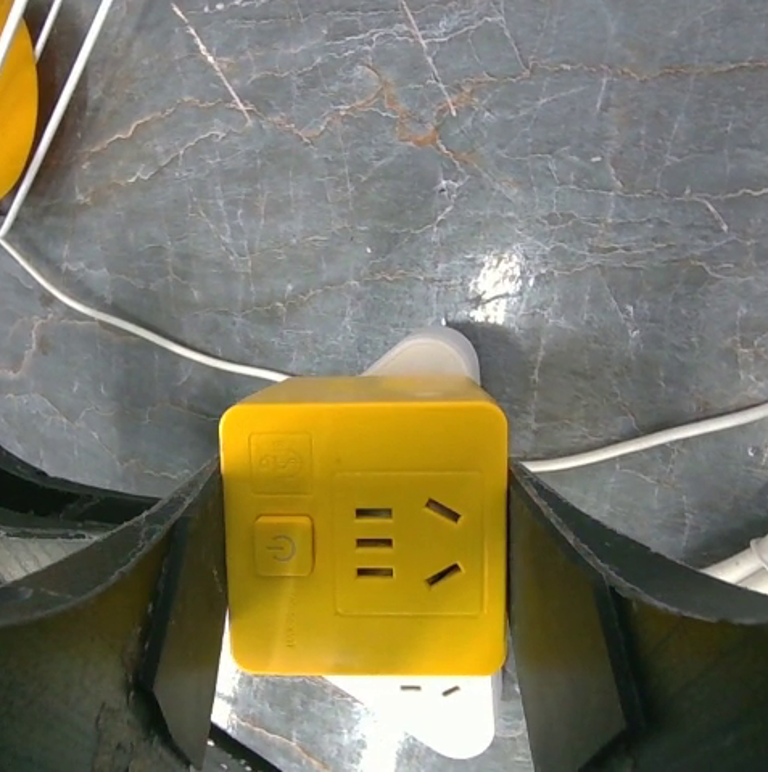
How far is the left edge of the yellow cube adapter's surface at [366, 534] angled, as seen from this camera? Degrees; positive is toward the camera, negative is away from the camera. -5
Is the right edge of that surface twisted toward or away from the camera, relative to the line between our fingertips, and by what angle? 4° toward
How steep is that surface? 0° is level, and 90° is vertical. 24°
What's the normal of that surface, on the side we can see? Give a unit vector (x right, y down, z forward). x=-0.06, y=0.04, z=-1.00
